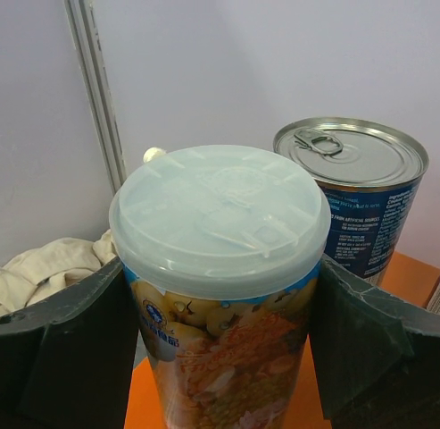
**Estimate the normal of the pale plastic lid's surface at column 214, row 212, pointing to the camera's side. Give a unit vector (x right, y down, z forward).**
x=0.00, y=-0.76, z=-0.65

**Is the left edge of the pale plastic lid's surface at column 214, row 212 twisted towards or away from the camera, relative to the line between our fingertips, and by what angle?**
1° towards the camera

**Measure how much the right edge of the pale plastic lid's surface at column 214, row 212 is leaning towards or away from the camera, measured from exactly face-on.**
1° towards the camera

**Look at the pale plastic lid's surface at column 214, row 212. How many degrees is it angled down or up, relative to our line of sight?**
50° up

